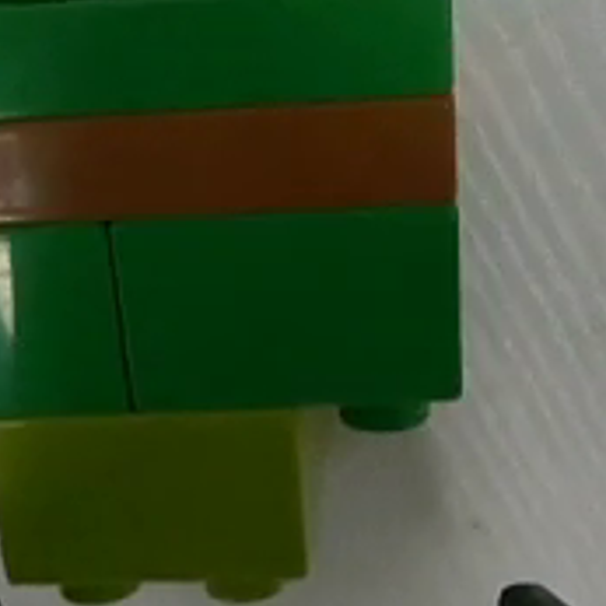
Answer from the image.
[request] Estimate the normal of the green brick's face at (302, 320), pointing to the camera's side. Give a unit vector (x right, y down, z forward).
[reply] (-0.06, 0.33, -0.94)
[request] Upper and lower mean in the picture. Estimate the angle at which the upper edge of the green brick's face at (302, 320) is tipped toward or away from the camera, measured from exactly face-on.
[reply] 20 degrees toward
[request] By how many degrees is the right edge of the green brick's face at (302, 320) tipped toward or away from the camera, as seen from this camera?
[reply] 4 degrees toward
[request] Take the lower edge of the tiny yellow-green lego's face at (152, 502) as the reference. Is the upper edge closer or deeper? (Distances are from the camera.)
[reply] closer
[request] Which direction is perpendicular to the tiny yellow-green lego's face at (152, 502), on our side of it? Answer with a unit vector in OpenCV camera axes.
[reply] (-0.03, 0.37, -0.93)
